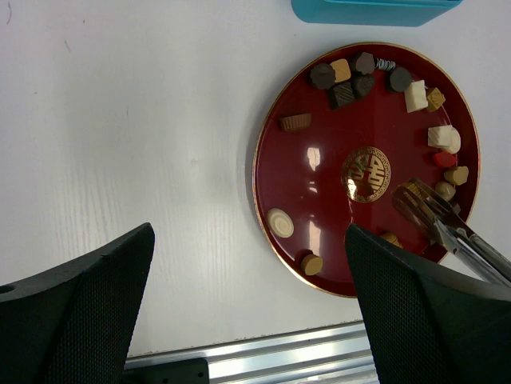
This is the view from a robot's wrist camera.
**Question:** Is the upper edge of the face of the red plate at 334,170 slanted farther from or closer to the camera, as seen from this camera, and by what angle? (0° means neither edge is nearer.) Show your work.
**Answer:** Normal (right, down, forward): x=0.23, y=0.12, z=-0.97
Result: 4 deg closer

